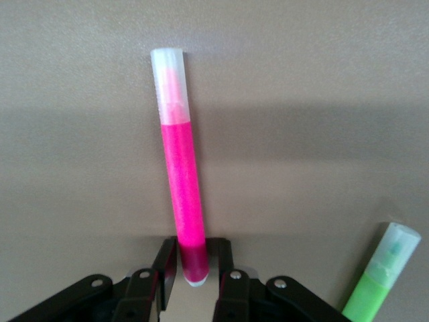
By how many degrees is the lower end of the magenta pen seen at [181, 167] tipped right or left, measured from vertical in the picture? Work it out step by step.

Ends: lower [197, 286]; upper [166, 48]
Result: Right by 7°

